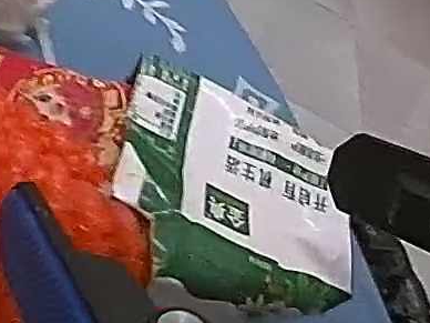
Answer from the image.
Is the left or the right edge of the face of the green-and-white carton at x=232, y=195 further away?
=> right
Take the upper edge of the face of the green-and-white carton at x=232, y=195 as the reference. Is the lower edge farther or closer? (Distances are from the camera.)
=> closer
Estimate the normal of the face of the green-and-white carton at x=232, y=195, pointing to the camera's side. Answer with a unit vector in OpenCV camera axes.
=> (0.50, -0.63, -0.60)
